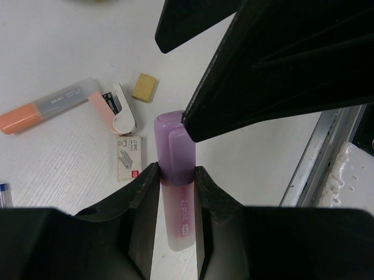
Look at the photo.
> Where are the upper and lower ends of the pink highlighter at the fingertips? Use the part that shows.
(170, 111) and (184, 250)
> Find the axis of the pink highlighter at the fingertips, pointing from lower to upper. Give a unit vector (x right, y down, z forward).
x=-0.05, y=-0.83, z=-0.55
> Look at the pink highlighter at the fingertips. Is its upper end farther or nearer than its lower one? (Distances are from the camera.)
Nearer.
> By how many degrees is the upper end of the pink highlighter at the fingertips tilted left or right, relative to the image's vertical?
Left by 5°.
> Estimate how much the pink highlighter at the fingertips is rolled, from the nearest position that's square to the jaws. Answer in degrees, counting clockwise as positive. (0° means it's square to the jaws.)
-3
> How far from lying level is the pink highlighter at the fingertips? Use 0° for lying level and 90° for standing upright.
40°.
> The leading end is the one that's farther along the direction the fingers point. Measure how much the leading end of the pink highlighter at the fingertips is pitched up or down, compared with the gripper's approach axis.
Up by 74°.
